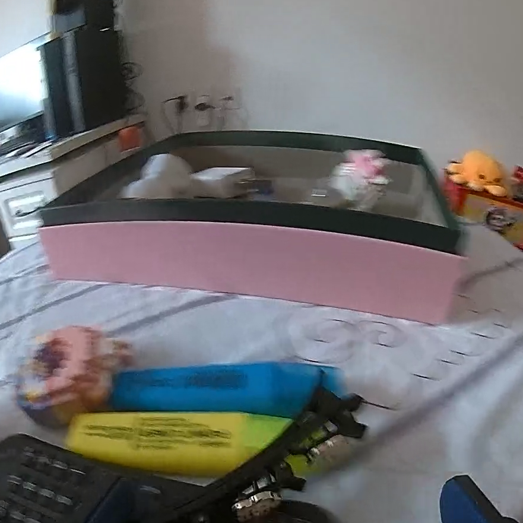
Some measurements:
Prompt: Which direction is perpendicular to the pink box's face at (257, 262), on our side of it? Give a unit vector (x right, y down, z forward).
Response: (-0.27, 0.46, -0.85)

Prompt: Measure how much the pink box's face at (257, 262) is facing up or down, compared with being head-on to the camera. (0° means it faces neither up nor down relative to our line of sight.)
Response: 29 degrees down

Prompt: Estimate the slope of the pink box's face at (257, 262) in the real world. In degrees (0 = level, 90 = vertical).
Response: 88 degrees

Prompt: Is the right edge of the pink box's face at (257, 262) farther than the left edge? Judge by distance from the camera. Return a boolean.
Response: False

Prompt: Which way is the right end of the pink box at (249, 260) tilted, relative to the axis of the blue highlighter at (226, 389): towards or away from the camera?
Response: Towards

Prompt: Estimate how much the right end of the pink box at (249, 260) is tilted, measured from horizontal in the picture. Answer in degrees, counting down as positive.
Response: 6

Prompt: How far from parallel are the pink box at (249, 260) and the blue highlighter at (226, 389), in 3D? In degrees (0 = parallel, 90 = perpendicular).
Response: 13 degrees

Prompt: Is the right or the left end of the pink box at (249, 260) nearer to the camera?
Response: Right

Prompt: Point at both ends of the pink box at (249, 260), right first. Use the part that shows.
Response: (458, 297) and (37, 250)

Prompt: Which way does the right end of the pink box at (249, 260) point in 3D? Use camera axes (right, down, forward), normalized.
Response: (0.96, 0.12, -0.24)

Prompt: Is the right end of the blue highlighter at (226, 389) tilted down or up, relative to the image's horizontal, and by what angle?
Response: 1 degree up

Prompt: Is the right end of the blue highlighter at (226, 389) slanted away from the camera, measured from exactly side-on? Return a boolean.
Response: False

